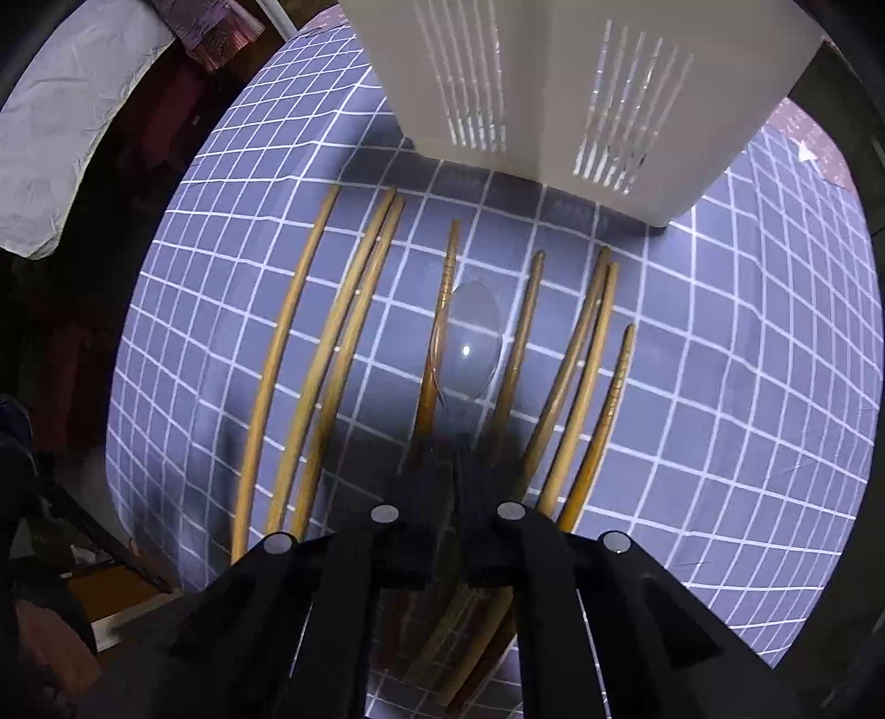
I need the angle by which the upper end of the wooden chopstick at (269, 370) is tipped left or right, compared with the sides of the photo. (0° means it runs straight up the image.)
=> right by 15°
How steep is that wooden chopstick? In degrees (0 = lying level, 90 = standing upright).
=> 0°
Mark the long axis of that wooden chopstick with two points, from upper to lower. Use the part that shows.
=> (337, 184) and (239, 565)
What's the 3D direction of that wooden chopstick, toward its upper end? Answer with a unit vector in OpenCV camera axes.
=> x=0.29, y=-0.96, z=0.05
